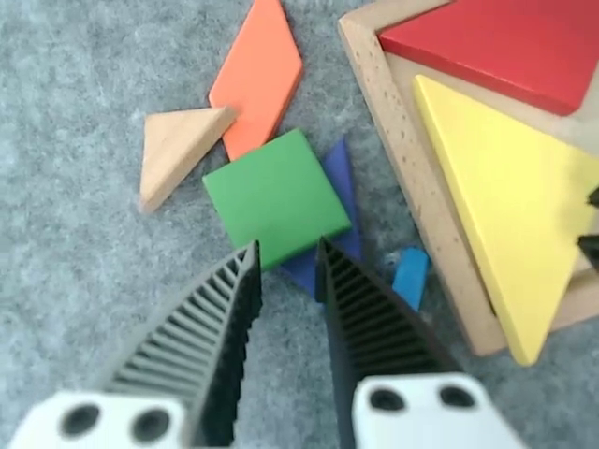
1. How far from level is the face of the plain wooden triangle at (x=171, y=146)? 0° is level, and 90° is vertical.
17°
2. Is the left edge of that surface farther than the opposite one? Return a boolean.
true
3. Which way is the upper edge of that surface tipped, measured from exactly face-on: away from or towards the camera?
away
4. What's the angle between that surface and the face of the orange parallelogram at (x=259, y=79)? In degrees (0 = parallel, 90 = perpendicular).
15°
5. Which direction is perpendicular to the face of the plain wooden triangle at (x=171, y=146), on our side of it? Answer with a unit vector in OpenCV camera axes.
x=-0.35, y=-0.24, z=-0.91
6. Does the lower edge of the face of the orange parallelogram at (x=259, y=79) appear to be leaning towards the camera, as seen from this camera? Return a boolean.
true
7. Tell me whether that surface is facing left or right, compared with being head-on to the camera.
left
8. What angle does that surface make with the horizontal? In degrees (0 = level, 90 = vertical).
2°
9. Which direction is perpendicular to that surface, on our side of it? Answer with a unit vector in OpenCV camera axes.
x=-0.09, y=-0.22, z=-0.97
